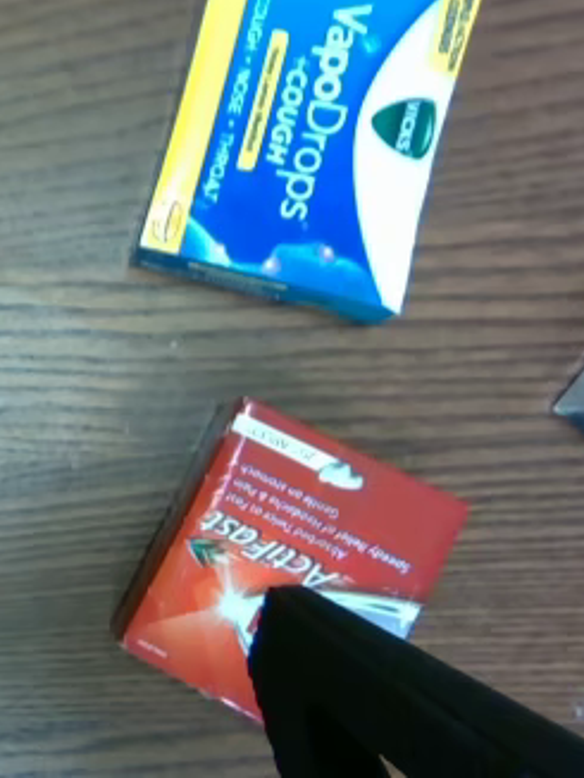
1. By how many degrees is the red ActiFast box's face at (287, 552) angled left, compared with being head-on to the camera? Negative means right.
-14
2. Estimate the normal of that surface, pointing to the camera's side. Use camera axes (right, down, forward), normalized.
(0.25, -0.05, -0.97)
